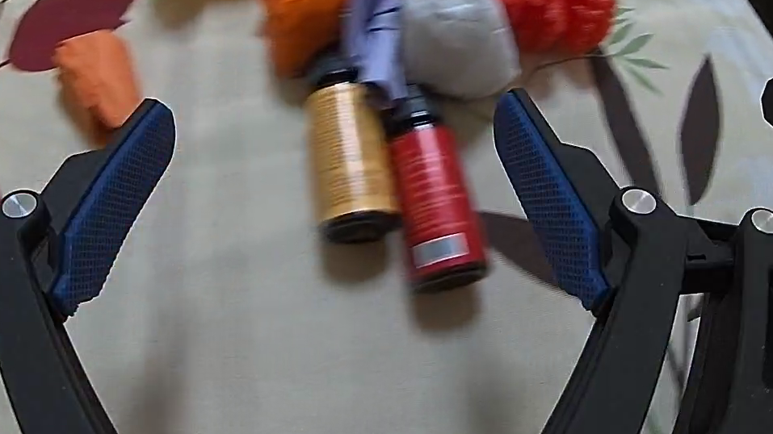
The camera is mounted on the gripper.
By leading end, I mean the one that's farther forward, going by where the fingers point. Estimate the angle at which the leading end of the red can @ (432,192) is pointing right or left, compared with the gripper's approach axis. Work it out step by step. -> Ends: upper (406,96); lower (457,287)
Axis, lower to upper (right, down, forward): (-0.19, -0.91, 0.37)
Fingers: (-0.11, -0.69, 0.72)
Result: 7 degrees left
